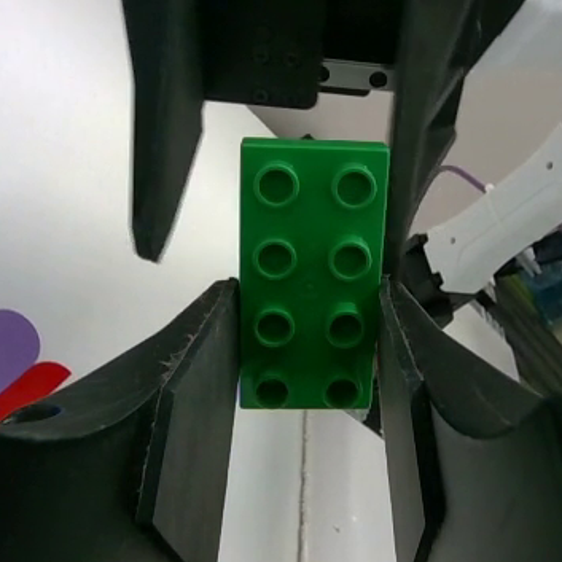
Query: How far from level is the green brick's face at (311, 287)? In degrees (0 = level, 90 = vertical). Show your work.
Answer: Normal (right, down, forward): x=-0.02, y=0.29, z=-0.96
Up: x=0.75, y=-0.41, z=-0.51
Result: 69°.
